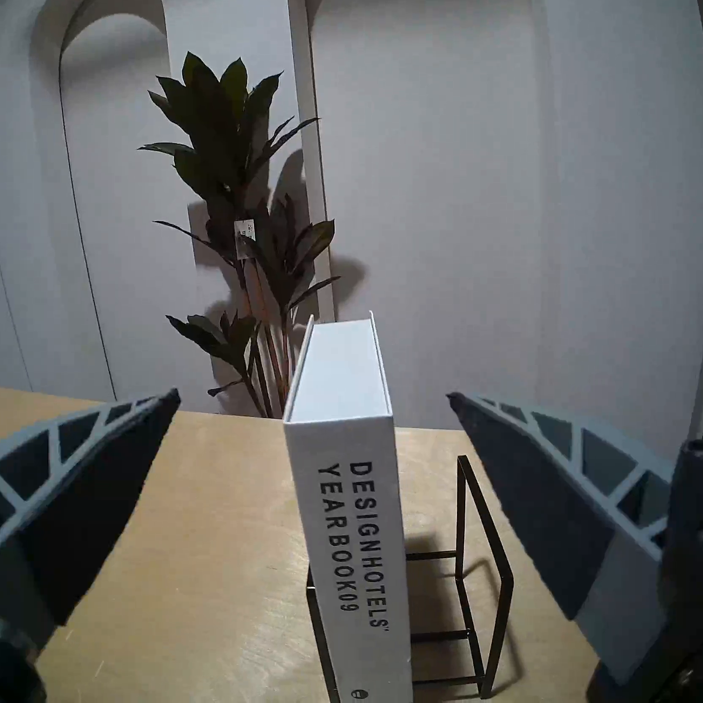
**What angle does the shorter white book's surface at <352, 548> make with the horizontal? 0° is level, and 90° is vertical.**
88°.

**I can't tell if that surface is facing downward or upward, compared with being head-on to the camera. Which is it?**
Down.

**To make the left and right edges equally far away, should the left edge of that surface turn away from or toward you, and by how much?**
Turn it 3° toward me.

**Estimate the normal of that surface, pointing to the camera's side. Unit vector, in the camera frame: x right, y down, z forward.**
x=-0.03, y=0.37, z=-0.93

